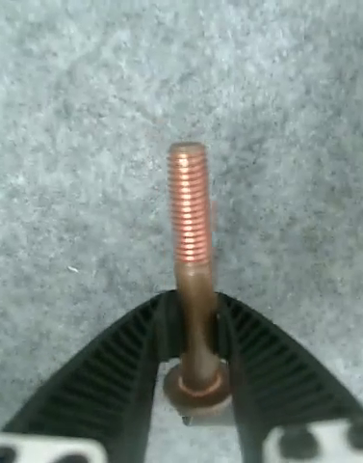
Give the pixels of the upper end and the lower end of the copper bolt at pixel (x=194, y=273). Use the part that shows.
(x=187, y=142) and (x=202, y=413)

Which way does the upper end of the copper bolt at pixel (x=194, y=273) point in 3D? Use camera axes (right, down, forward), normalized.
[-0.06, -0.97, -0.23]

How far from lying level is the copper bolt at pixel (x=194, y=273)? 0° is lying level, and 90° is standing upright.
8°.

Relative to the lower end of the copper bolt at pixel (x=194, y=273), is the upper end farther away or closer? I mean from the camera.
Closer.

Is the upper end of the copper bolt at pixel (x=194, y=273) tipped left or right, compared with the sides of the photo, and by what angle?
3° left.

